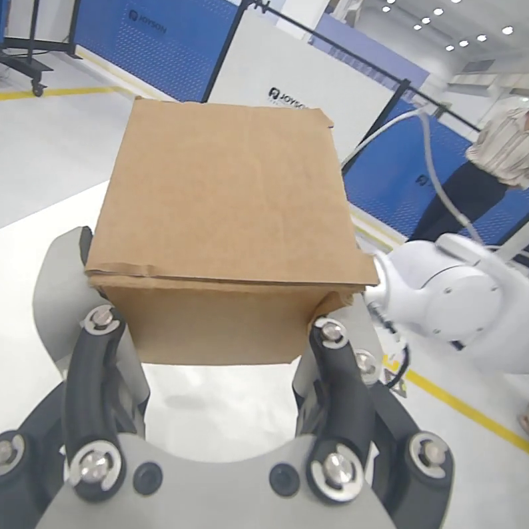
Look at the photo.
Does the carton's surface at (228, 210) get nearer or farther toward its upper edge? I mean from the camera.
Farther
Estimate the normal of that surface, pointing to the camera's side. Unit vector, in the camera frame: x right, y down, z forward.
(0.19, -0.49, -0.85)
